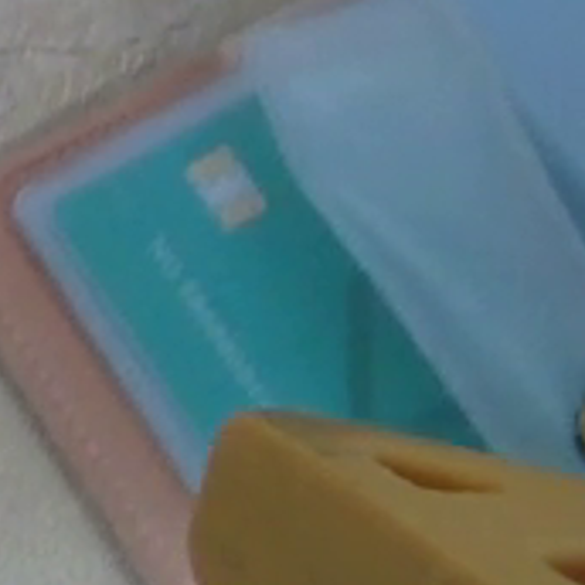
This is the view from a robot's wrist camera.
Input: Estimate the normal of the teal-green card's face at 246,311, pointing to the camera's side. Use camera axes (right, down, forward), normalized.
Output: (0.48, -0.22, -0.85)
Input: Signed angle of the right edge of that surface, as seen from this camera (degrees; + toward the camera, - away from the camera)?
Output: -28
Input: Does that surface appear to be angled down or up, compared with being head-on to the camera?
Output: Up.
